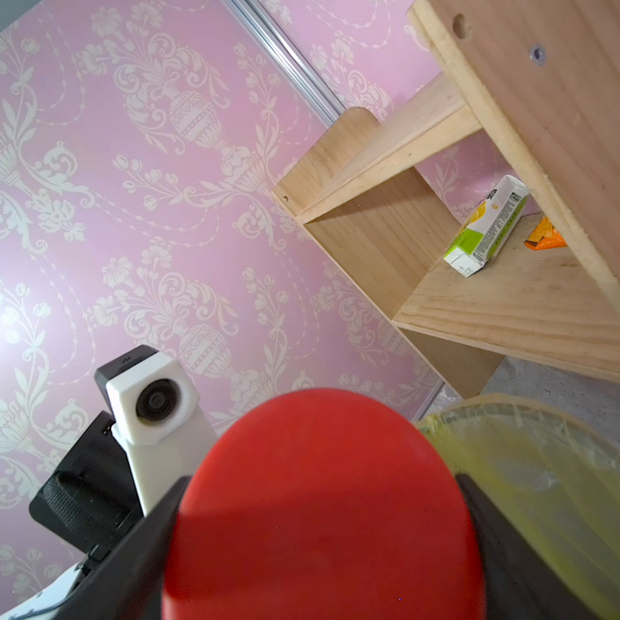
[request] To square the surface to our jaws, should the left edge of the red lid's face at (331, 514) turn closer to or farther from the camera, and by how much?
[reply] turn it farther from the camera by 1 deg
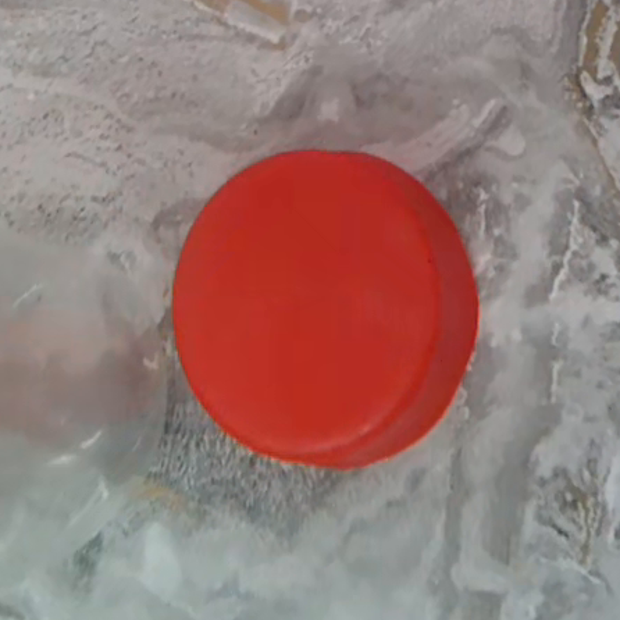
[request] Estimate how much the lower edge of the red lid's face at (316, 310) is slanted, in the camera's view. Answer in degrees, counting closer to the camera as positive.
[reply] 2
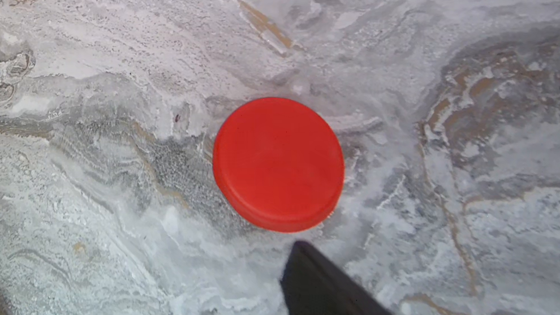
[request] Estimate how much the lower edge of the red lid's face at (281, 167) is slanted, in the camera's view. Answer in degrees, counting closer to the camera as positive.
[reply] 7
